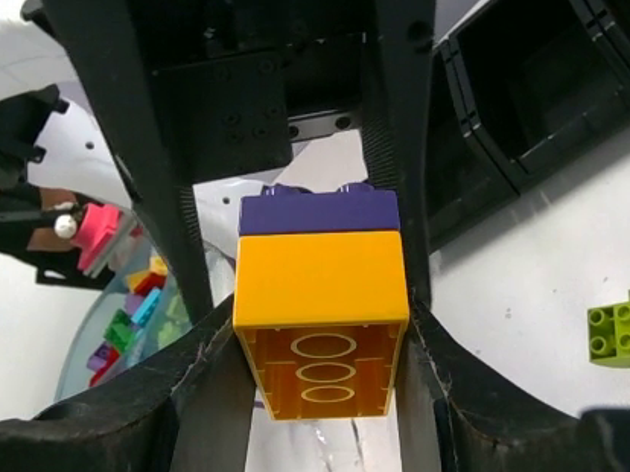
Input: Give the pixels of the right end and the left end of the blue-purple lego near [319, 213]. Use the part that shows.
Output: [399, 210] and [239, 216]
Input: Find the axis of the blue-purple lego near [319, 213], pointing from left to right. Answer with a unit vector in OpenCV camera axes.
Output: x=1.00, y=-0.04, z=0.01
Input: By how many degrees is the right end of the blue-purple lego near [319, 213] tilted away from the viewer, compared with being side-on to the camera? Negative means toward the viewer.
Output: 1
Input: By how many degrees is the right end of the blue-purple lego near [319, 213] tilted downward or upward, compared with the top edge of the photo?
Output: 2° upward.
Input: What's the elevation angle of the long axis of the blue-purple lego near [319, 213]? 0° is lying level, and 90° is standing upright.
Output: 50°.
